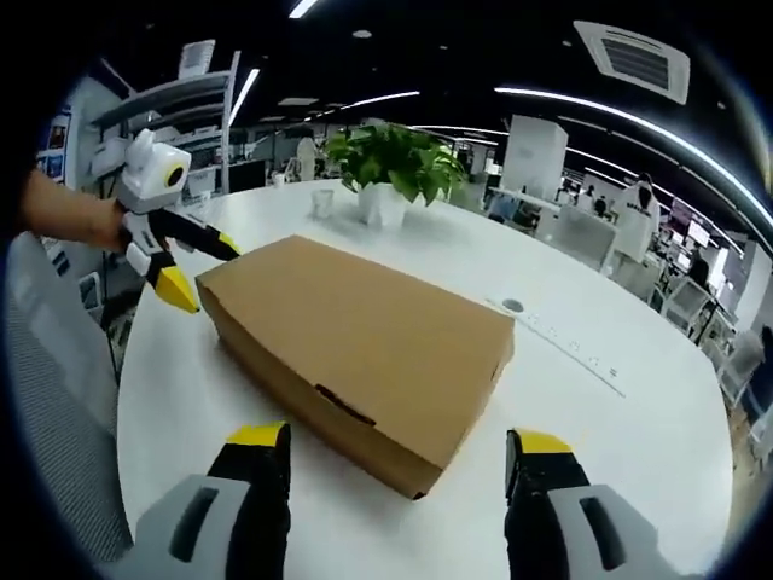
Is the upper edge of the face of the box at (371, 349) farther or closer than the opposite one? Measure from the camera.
Farther.
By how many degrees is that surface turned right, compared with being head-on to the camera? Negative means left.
2
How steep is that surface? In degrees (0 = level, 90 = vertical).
1 degree.
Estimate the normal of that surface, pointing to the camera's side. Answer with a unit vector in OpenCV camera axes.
[0.07, -0.85, -0.52]
